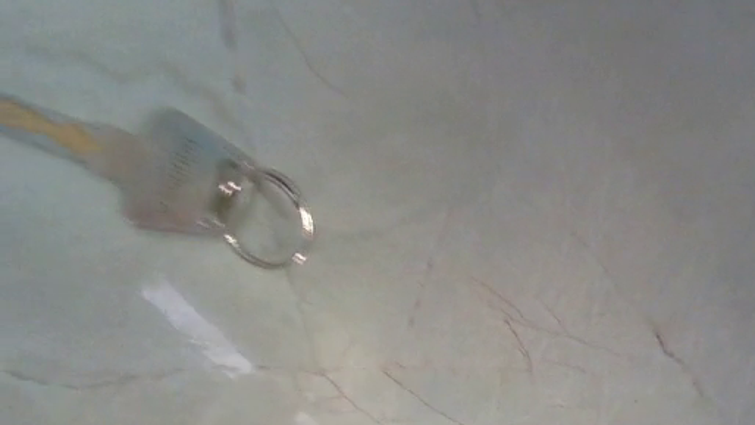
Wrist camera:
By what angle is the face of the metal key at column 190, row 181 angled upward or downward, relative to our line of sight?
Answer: down by 2°
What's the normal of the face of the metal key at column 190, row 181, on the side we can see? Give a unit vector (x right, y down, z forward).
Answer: [-0.02, 0.08, -1.00]
